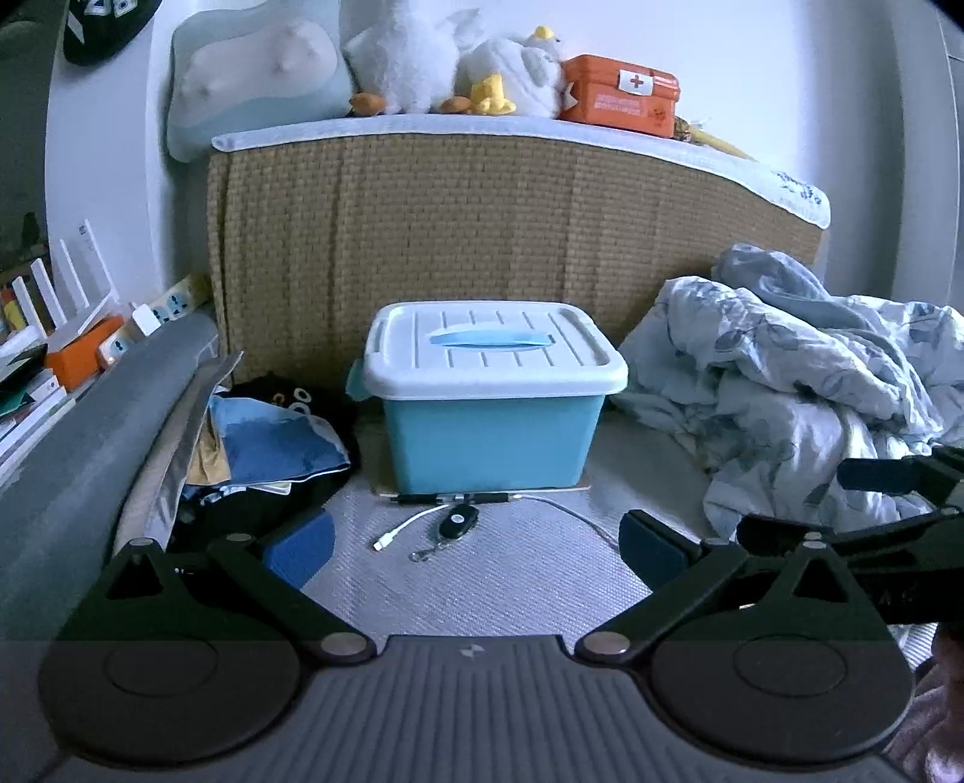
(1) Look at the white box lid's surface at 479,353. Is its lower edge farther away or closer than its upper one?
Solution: Closer
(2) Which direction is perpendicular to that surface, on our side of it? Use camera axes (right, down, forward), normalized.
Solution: (0.06, -0.85, -0.53)
